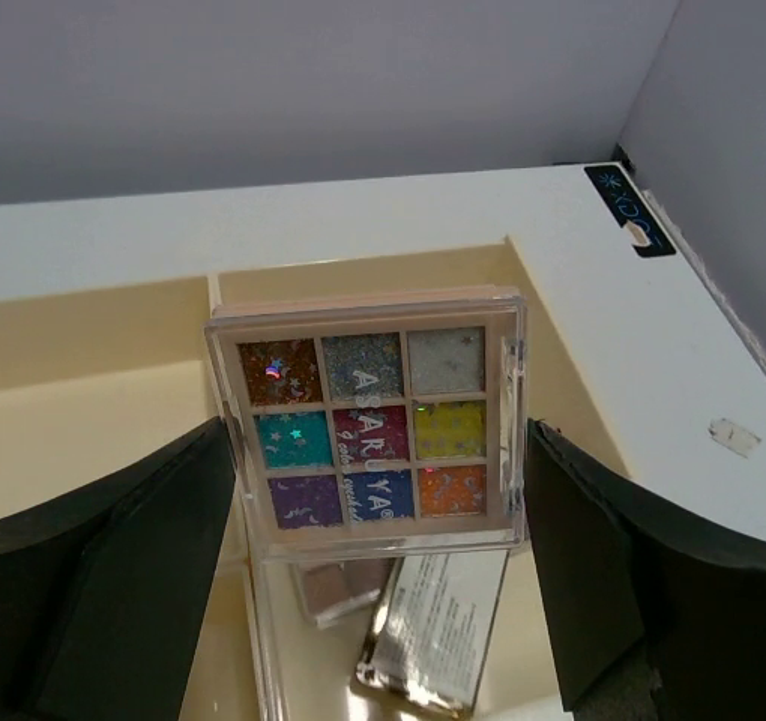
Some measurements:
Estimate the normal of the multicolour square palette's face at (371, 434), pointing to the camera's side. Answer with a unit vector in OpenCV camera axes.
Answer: [0.00, 0.43, -0.90]
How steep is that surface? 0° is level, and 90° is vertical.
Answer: 62°
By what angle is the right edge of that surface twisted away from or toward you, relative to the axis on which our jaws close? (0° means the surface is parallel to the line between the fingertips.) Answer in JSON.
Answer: {"direction": "away", "degrees": 2}
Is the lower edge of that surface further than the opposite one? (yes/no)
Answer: Yes
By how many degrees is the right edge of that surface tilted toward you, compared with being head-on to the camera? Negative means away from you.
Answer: 1
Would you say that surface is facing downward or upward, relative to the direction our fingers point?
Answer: Up
